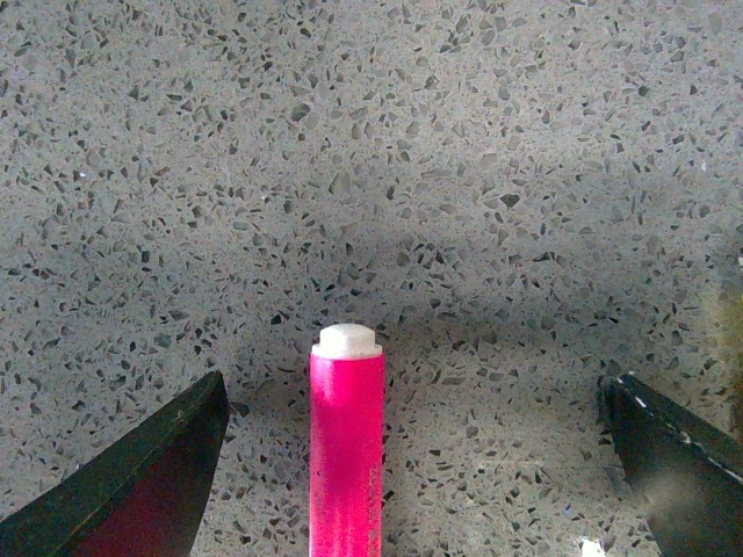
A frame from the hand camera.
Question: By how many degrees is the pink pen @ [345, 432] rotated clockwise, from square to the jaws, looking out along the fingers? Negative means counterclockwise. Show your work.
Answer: Ends: upper [349, 324]; lower [341, 556]
Axis, lower to upper (right, down, forward): [0.04, -1.00, -0.01]
Fingers: [0.00, -0.49, 0.87]
Result: 1

